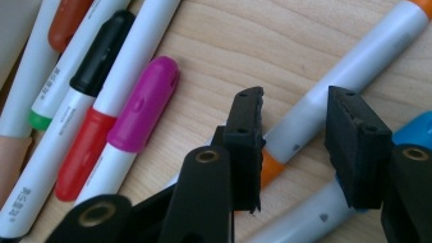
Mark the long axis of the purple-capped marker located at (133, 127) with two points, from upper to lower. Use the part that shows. (171, 59) and (89, 209)
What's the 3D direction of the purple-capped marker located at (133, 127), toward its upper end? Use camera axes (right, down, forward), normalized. x=0.47, y=-0.87, z=-0.19
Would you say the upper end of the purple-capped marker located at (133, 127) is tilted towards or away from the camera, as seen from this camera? towards
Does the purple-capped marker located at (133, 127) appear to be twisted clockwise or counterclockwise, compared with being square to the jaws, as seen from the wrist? clockwise
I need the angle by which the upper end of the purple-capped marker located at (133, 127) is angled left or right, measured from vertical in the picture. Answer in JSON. {"direction": "right", "degrees": 29}
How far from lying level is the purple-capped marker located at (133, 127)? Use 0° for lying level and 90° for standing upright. 1°
